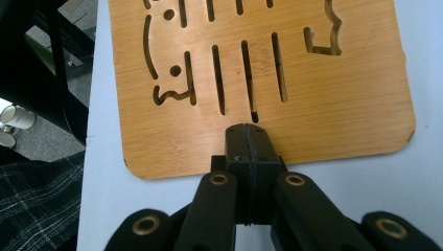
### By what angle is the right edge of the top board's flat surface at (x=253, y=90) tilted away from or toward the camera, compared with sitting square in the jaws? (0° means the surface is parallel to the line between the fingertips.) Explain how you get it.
Normal (right, down, forward): x=-0.19, y=-0.25, z=-0.95
Line between the fingertips: x=1.00, y=0.01, z=0.01
Result: 12 degrees toward

